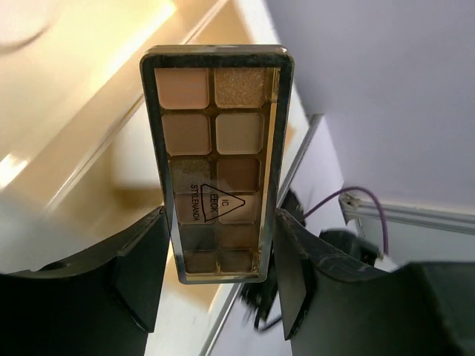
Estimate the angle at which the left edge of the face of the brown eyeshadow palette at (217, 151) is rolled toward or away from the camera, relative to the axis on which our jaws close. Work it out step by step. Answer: Normal (right, down, forward): x=0.02, y=0.57, z=-0.82
Line between the fingertips: x=1.00, y=0.00, z=0.01
Result: 1 degree toward the camera
